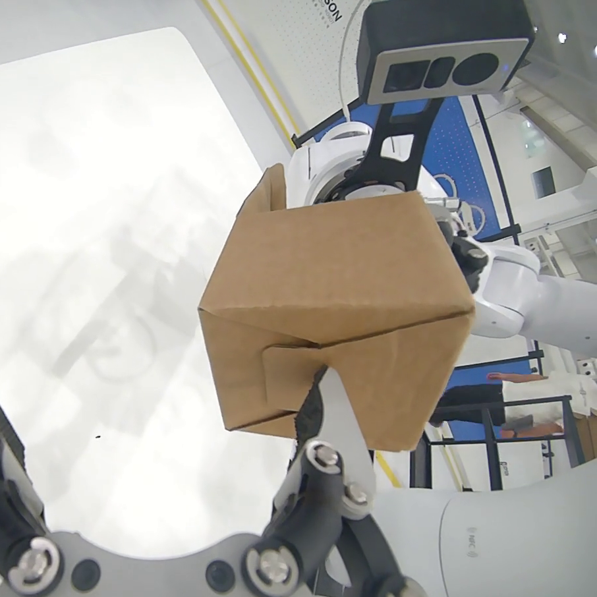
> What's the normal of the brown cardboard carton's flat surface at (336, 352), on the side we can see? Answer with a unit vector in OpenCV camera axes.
(-0.04, 0.58, -0.81)
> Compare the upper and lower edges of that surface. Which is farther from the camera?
the lower edge
